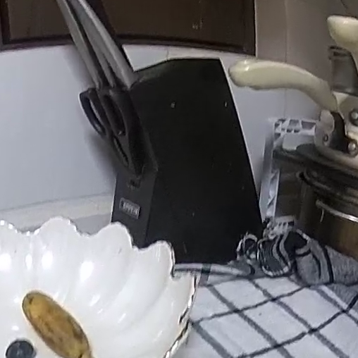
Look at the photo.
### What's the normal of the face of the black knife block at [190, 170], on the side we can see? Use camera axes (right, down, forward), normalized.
(0.50, 0.21, -0.84)

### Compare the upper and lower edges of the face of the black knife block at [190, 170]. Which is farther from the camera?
lower

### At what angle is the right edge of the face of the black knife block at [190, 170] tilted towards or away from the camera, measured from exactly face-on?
32° away

